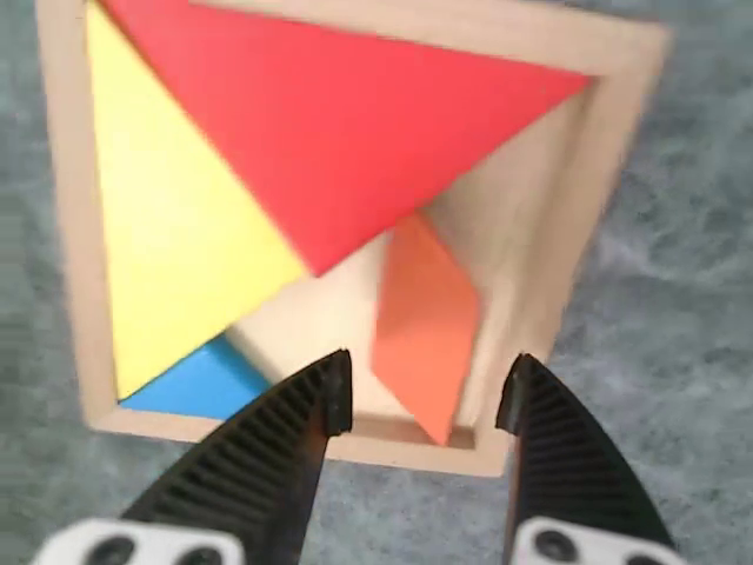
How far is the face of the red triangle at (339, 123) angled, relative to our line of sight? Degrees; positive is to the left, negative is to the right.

6

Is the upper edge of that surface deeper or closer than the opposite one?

closer

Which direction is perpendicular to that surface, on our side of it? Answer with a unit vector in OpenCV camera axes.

x=-0.04, y=0.45, z=-0.89

